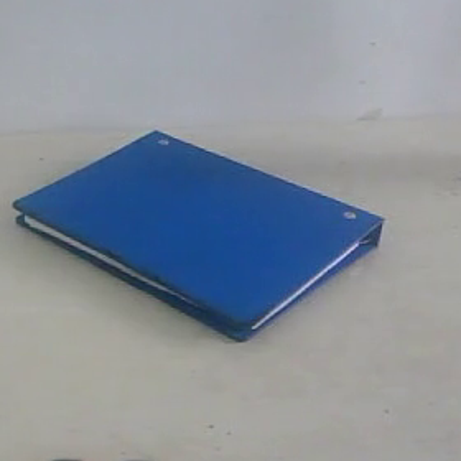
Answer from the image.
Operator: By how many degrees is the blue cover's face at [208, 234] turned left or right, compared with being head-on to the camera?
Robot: Right by 8°
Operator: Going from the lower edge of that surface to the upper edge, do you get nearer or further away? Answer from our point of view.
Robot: Further away
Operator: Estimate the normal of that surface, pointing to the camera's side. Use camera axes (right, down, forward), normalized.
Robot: x=0.08, y=-0.87, z=-0.49
